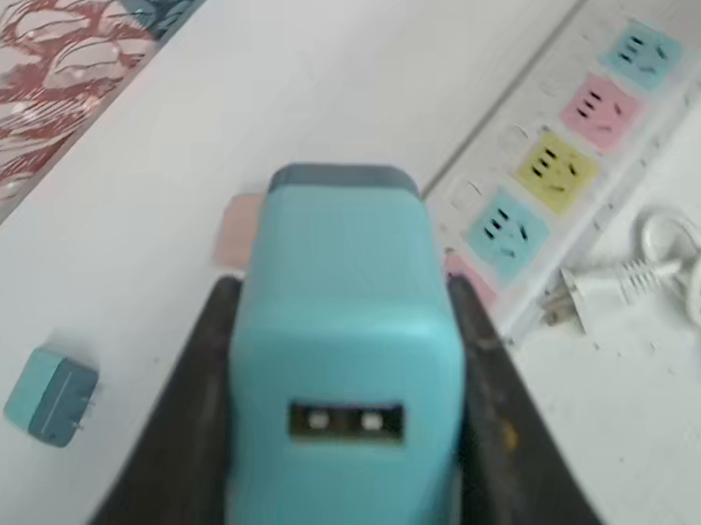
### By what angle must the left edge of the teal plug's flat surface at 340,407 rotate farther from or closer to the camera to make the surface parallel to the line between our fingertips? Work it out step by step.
Normal (right, down, forward): (0.00, 0.41, -0.91)
Line between the fingertips: (1.00, -0.01, 0.02)
Result: turn it closer to the camera by 2 degrees

